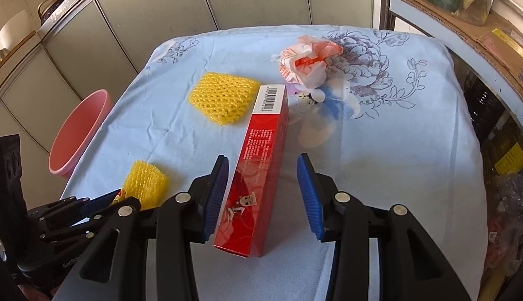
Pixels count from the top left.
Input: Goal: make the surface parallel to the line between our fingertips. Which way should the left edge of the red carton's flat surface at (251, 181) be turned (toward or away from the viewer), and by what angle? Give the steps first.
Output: Normal (right, down, forward): [-0.21, -0.49, -0.85]
Line between the fingertips: [1.00, 0.00, 0.00]
Result: Turn it 12 degrees toward the viewer.
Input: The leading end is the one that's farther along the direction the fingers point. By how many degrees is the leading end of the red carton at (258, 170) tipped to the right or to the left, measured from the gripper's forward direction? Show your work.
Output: Ends: upper (277, 83); lower (238, 255)
Axis, lower to upper (right, down, forward): [0.20, -0.88, 0.44]
Fingers: [0.00, -0.46, 0.89]
Result: 14 degrees right.
